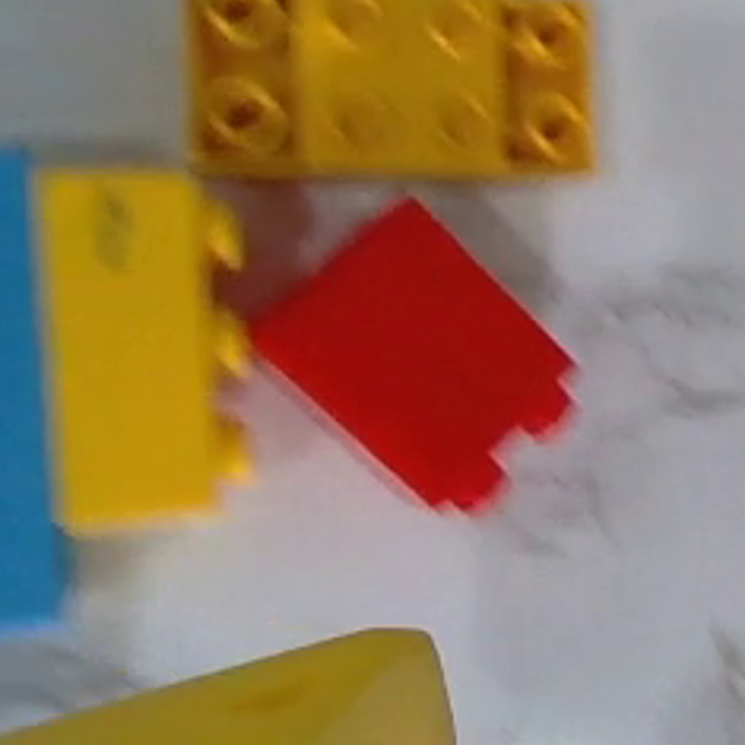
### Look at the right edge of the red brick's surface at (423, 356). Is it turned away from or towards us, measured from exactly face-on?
away

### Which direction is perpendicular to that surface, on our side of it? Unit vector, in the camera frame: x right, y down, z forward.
(0.18, -0.01, -0.98)

